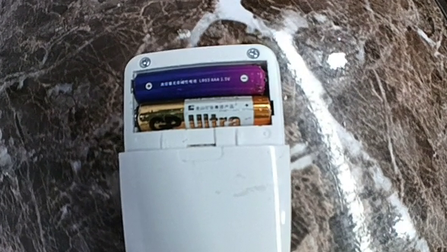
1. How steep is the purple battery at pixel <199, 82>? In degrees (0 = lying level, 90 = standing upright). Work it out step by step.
Ends: right <265, 78>; left <133, 91>
Axis, left to right (right, down, forward): x=1.00, y=-0.07, z=-0.01
Up: x=-0.06, y=-0.17, z=-0.98
Result: 2°
